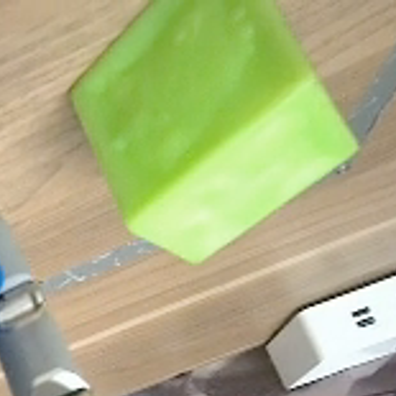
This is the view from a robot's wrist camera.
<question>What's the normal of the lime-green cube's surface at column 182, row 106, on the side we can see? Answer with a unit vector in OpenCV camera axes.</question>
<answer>x=-0.37, y=-0.31, z=-0.88</answer>
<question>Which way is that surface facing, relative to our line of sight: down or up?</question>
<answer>up</answer>
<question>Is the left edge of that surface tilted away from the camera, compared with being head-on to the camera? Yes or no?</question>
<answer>yes</answer>
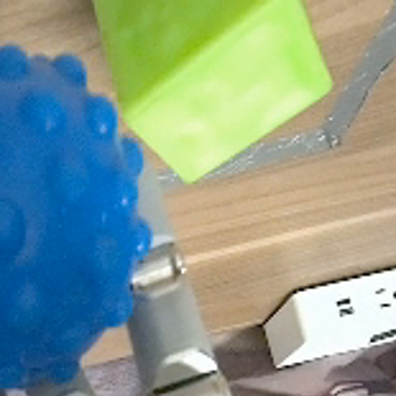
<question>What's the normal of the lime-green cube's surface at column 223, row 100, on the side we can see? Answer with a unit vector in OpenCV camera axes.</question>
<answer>x=0.29, y=0.81, z=-0.51</answer>
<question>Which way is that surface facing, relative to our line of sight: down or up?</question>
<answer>down</answer>
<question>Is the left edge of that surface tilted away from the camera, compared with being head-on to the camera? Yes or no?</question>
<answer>no</answer>
